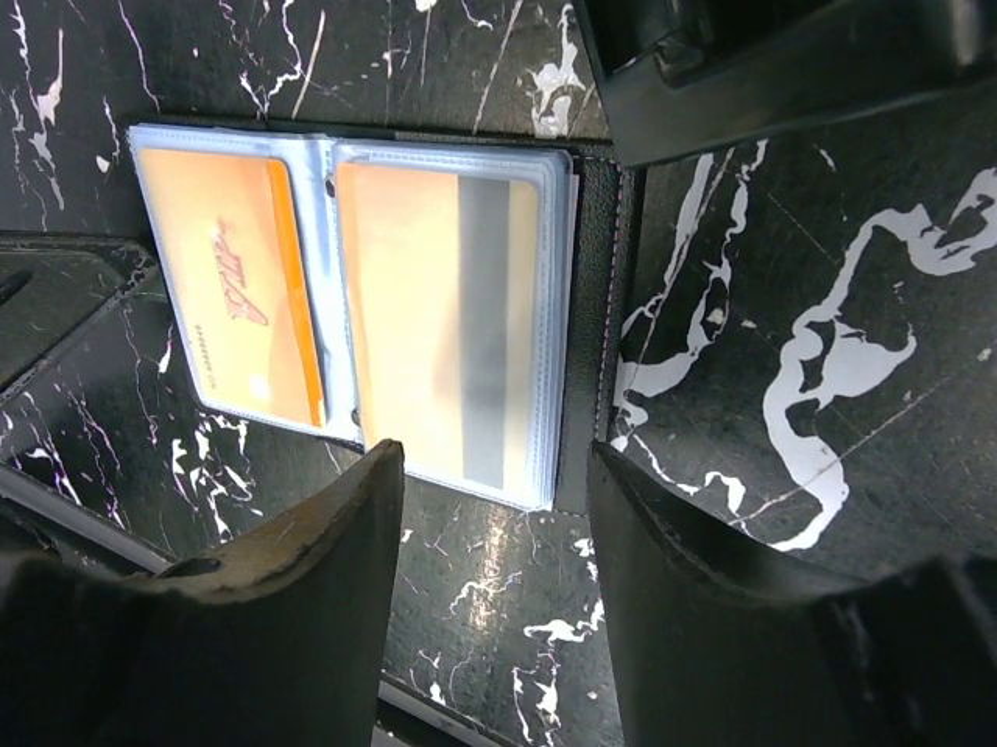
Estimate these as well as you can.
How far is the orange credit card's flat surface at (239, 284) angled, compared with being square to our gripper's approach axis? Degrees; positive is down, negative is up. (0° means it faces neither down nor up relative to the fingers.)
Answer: -22
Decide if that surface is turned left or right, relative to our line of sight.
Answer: left
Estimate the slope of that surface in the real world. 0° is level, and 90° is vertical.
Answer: 2°
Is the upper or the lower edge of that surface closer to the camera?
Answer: upper
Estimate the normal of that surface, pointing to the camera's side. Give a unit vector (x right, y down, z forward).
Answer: (-0.40, 0.42, -0.81)
